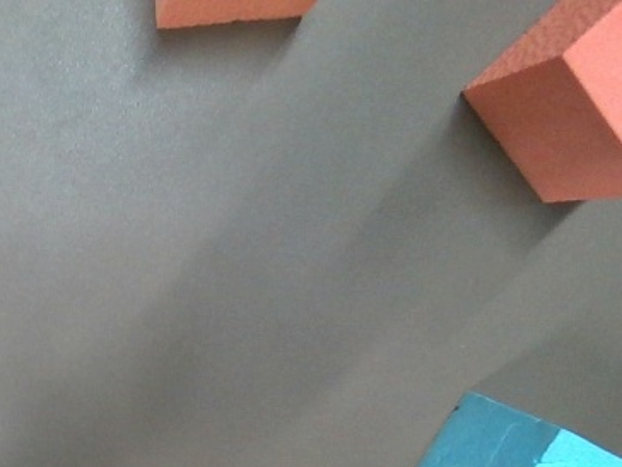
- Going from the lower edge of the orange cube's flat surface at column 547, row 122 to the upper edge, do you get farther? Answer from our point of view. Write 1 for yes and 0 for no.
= 0
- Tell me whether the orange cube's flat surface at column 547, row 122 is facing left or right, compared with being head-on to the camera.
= Left
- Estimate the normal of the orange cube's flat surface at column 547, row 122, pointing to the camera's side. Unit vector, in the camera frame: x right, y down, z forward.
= x=-0.71, y=0.67, z=-0.22
